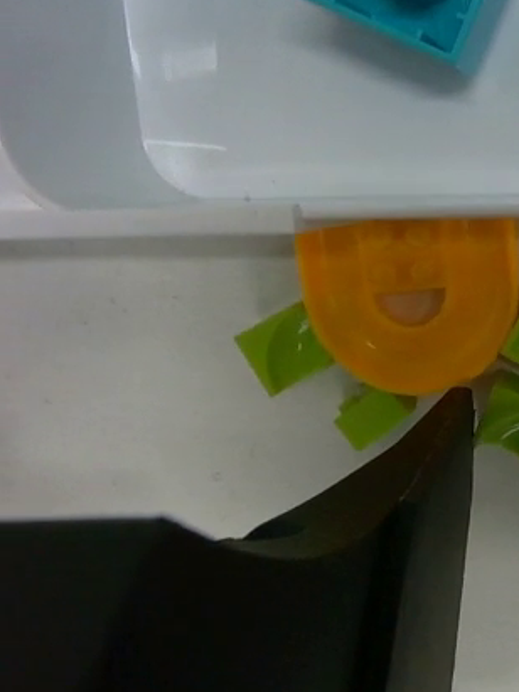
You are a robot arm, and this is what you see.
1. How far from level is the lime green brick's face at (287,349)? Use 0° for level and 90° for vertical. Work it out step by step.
Normal (right, down, forward): (-0.23, 0.25, -0.94)
Up: (-0.45, 0.31, -0.84)
Result: 14 degrees
